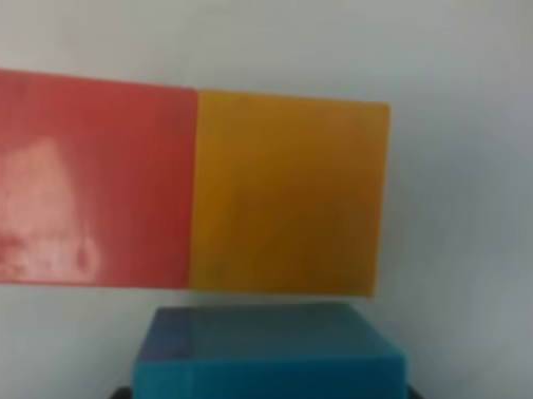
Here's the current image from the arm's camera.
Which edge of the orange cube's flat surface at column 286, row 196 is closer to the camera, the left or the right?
the left edge
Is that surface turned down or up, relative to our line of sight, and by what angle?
1 degree up
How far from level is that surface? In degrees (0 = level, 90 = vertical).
1 degree
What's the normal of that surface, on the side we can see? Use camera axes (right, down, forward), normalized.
(0.19, -0.01, -0.98)
